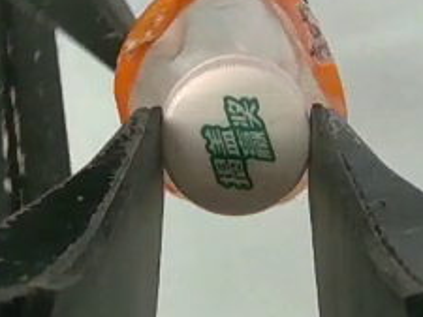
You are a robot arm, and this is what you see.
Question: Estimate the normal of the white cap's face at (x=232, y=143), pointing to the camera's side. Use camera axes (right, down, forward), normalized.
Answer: (-0.04, 0.35, -0.94)

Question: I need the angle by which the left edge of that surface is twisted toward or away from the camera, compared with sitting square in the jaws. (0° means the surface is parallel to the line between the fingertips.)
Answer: Toward the camera by 1°

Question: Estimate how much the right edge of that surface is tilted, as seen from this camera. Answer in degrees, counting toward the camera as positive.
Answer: 1

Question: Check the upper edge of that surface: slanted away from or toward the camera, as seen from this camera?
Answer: Toward the camera

